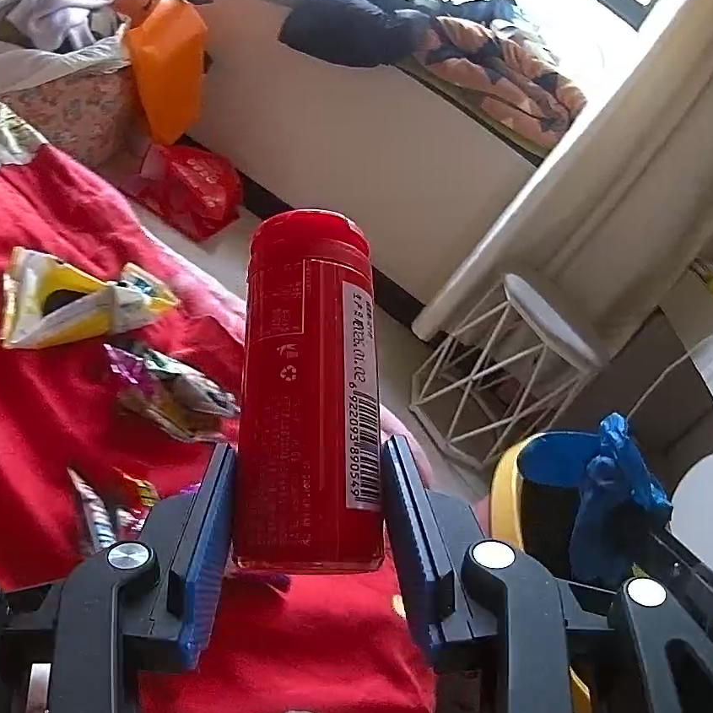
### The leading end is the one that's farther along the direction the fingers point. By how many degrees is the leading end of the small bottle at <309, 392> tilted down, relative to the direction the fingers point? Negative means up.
-48

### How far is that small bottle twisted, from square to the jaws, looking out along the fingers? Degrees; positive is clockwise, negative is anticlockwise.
1

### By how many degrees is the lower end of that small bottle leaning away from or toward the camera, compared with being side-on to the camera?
23 degrees toward the camera.

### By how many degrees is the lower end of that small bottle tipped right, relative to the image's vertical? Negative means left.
0

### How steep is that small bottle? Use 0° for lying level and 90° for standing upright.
24 degrees.

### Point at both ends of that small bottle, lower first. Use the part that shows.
<308, 572> and <309, 210>

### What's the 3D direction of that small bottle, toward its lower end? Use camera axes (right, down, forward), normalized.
(0.04, 0.91, -0.41)

